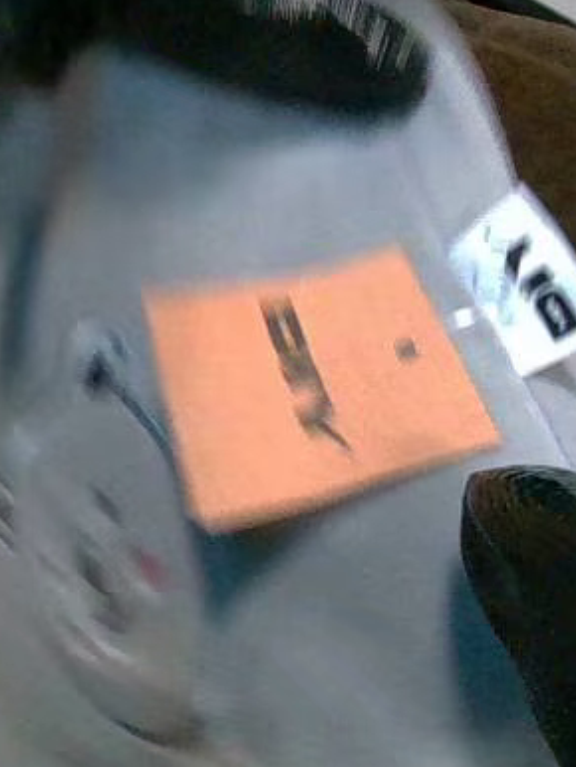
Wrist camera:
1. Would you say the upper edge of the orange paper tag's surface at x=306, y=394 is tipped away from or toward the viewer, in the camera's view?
away
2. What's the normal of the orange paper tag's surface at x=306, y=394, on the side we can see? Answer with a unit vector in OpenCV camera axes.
x=-0.05, y=-0.59, z=-0.80
